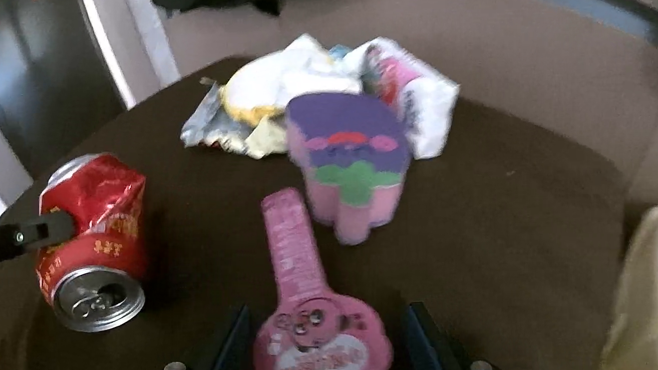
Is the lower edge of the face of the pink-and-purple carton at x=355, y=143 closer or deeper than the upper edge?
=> Closer
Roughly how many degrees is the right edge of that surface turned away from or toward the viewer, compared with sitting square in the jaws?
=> 1 degree toward
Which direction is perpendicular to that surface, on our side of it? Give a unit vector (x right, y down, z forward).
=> [0.00, -0.73, -0.68]
